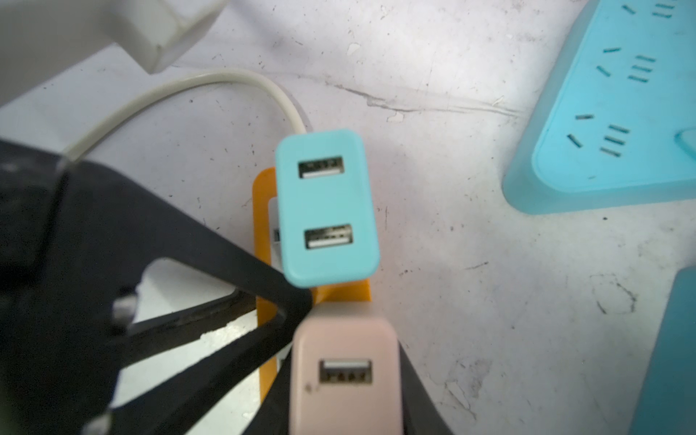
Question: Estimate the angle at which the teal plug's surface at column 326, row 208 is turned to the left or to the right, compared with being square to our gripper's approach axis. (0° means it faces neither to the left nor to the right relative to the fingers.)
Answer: 4° left

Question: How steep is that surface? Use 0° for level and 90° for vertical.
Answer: 2°

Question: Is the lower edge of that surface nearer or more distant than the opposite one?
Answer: nearer

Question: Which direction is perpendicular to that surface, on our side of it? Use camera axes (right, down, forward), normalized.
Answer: x=-0.03, y=-0.22, z=-0.98

